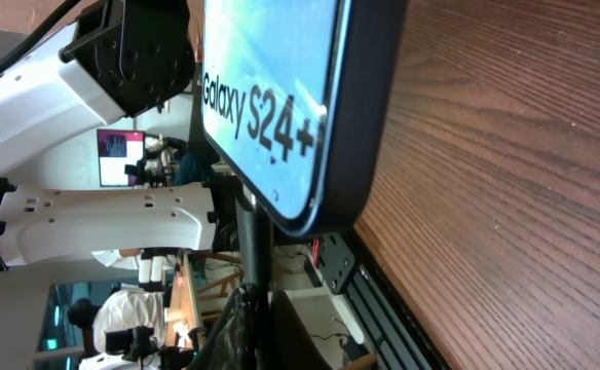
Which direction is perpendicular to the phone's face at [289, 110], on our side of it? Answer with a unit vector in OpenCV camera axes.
(-0.86, 0.00, -0.50)
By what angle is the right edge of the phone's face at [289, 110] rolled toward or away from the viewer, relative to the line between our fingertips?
Toward by 65°.
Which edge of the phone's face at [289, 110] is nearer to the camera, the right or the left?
Right.
